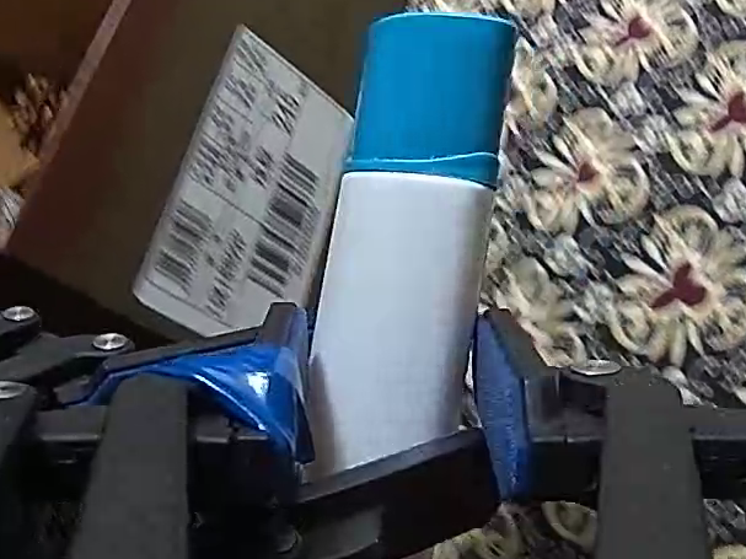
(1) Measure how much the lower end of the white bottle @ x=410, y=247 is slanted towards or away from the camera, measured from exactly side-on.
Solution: 9° towards the camera
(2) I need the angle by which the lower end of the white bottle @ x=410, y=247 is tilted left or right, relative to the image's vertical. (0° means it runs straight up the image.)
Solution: 9° left
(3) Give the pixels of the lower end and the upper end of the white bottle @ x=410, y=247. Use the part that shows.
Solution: x=372, y=483 and x=446, y=8
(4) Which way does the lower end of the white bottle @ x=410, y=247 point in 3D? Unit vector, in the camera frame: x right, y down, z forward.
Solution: (-0.16, 0.98, -0.10)
